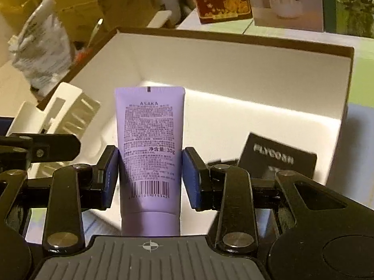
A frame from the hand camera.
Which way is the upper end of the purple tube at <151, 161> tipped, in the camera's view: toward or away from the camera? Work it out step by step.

Ends: upper <153, 86>; lower <148, 236>
Axis, lower to upper (right, down, forward): [-0.01, -0.96, 0.29]
Result: away from the camera

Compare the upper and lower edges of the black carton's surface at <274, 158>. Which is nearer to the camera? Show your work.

Normal (right, down, forward): [0.00, -0.48, -0.88]
Result: the lower edge

